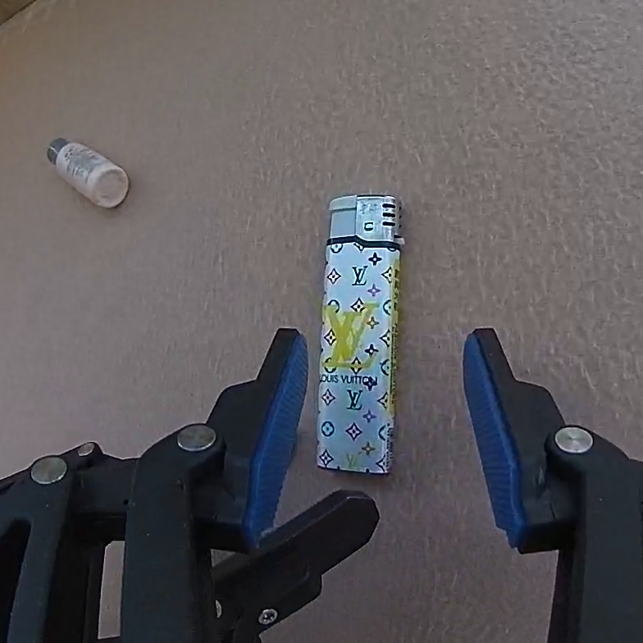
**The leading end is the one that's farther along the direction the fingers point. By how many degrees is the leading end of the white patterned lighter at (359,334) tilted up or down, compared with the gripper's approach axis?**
up by 56°

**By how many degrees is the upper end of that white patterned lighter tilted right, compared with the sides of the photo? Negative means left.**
3

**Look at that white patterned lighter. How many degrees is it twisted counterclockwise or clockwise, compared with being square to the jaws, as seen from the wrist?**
clockwise by 3°

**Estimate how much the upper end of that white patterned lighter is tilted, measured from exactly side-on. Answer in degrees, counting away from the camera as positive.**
5

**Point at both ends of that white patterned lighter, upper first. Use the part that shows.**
(366,194) and (352,474)

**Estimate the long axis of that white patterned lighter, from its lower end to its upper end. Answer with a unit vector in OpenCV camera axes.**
x=0.07, y=-0.99, z=0.11

